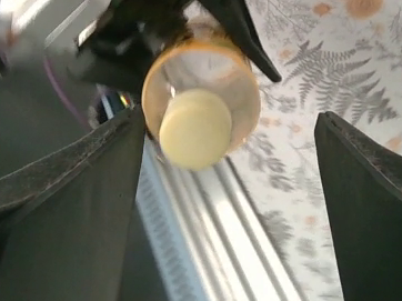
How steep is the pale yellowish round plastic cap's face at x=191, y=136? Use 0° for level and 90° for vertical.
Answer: 48°.
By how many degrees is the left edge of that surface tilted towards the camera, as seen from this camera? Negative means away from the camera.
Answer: -2
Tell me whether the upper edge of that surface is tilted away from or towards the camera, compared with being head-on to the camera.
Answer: Towards the camera.
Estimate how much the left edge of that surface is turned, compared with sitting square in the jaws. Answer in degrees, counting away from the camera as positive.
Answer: -3
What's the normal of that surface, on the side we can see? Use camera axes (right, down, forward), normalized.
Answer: x=-0.02, y=0.34, z=-0.94
